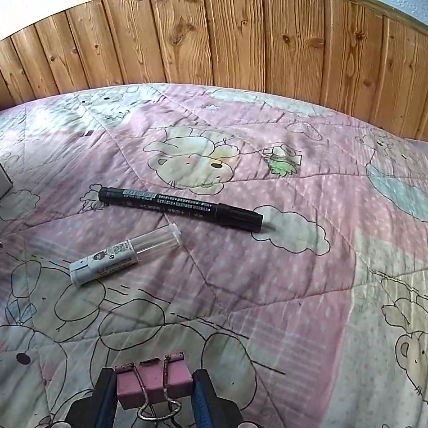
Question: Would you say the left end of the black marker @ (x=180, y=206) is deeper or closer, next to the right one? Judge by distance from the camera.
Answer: Deeper

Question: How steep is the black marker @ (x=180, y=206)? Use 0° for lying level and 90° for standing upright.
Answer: 0 degrees

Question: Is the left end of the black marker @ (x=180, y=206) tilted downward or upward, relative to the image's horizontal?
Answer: Up

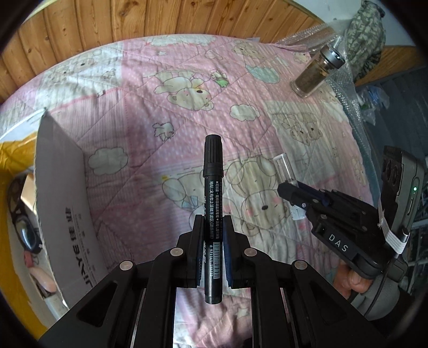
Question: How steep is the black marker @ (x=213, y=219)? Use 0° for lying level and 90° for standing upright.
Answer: 3 degrees

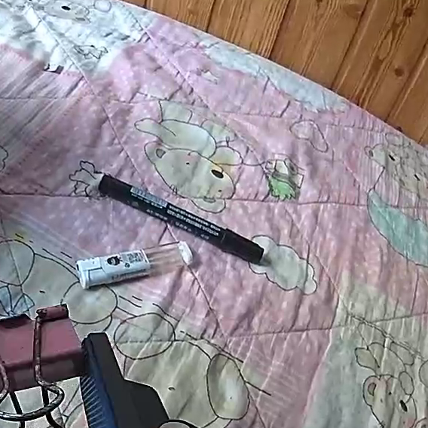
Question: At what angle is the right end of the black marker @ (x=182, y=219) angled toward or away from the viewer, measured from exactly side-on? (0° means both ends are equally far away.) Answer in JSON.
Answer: {"direction": "none", "degrees": 0}

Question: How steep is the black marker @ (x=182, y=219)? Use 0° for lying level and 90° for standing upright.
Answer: 0 degrees

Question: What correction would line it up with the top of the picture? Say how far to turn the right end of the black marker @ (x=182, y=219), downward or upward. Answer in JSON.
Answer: {"turn": "up", "degrees": 25}

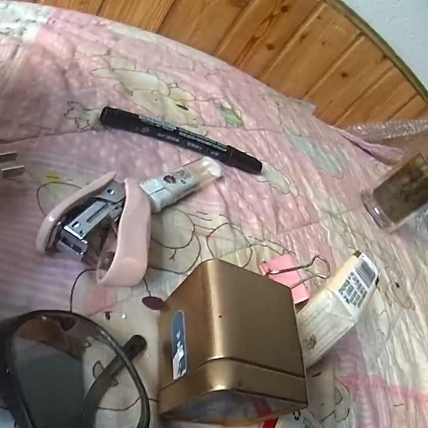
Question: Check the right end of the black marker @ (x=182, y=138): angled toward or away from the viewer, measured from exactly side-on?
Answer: Away

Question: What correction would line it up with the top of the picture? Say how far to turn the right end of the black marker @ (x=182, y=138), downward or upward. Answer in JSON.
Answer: {"turn": "up", "degrees": 19}

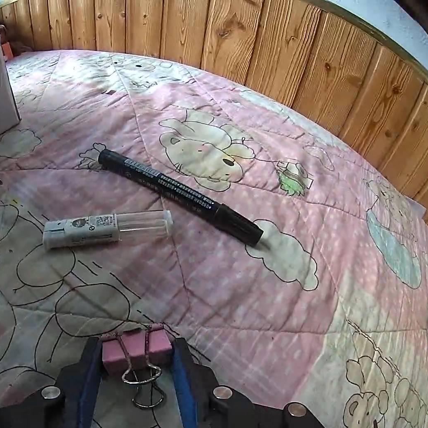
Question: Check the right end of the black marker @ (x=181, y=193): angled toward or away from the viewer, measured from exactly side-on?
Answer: Toward

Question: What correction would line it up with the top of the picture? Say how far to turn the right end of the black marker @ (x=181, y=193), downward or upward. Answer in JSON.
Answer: {"turn": "up", "degrees": 28}

